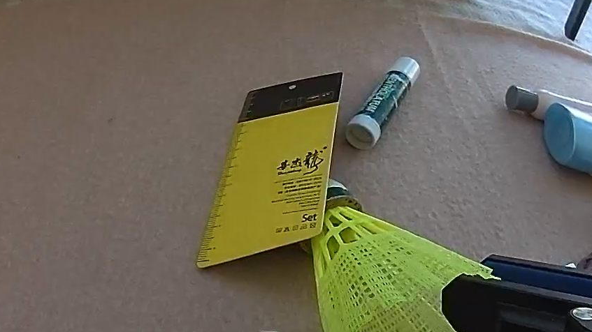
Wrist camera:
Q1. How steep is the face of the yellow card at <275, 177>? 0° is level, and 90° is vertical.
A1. 33 deg

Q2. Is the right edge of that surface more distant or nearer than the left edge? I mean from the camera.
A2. nearer

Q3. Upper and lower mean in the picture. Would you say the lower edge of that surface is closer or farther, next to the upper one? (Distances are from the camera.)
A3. closer

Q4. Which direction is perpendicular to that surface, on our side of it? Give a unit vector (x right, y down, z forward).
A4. (-0.41, -0.63, -0.66)

